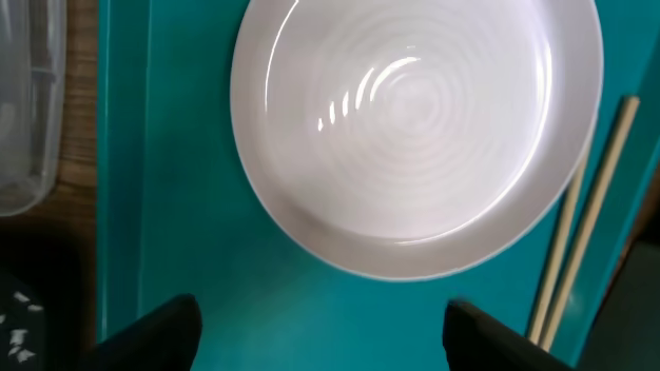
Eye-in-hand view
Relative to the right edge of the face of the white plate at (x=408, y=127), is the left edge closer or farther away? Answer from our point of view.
closer
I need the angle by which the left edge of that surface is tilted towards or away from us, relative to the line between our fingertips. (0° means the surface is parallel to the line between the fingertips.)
8° towards us
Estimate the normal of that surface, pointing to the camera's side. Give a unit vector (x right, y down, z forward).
(0.16, 0.21, -0.96)
